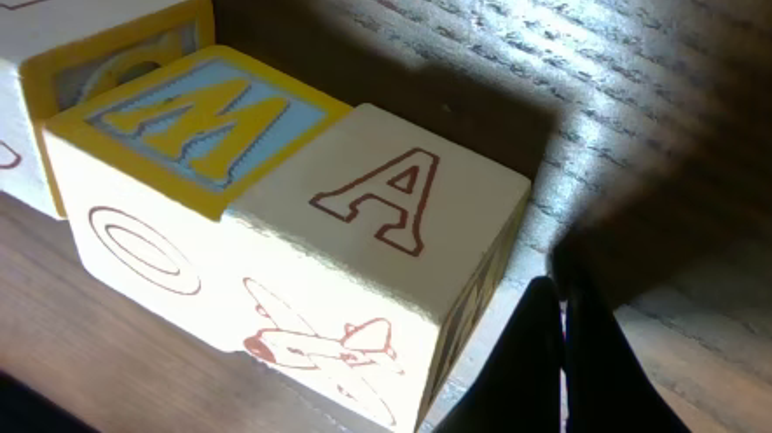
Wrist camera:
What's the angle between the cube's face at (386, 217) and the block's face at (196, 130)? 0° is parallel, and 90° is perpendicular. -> 2 degrees
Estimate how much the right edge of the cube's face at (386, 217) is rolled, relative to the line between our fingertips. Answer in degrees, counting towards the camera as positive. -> -15
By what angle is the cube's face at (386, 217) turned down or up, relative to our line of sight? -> up by 41 degrees
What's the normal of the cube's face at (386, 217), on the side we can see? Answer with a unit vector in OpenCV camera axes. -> [0.08, -0.66, -0.75]
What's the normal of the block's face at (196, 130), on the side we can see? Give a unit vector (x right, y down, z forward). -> [0.05, -0.64, -0.77]
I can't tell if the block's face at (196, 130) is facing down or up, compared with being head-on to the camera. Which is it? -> up
